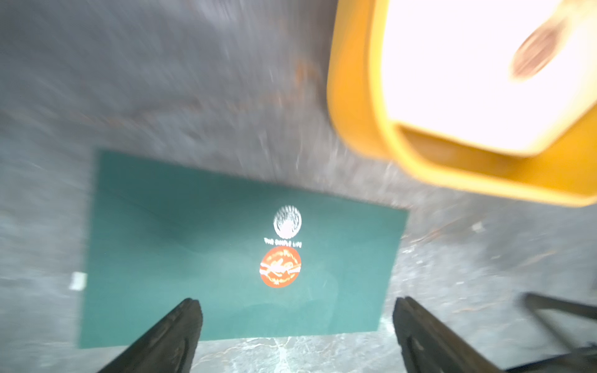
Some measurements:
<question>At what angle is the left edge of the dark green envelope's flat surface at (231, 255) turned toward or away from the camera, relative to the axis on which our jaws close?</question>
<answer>18 degrees toward the camera</answer>
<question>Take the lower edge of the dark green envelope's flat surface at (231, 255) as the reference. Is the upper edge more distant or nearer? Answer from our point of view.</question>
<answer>nearer</answer>
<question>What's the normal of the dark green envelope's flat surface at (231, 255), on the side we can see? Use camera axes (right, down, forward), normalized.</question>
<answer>(0.32, 0.18, -0.93)</answer>
